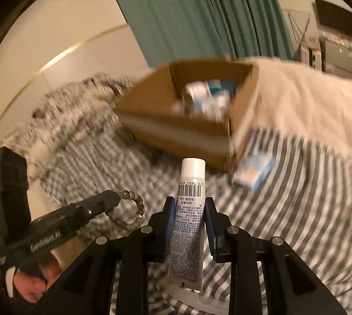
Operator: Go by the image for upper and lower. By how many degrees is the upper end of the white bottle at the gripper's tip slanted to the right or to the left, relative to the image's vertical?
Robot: Right by 4°.
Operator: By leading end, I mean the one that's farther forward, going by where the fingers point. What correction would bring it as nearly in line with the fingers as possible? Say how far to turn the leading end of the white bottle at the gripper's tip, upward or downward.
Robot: Turn it down by 55°.
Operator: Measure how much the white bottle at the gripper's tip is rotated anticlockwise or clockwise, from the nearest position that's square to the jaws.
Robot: Clockwise by 5°.
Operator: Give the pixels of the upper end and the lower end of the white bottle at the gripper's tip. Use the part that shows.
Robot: (x=193, y=158) and (x=184, y=289)
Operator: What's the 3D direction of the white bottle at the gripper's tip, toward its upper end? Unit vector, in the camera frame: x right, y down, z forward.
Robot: (0.10, -0.93, 0.37)
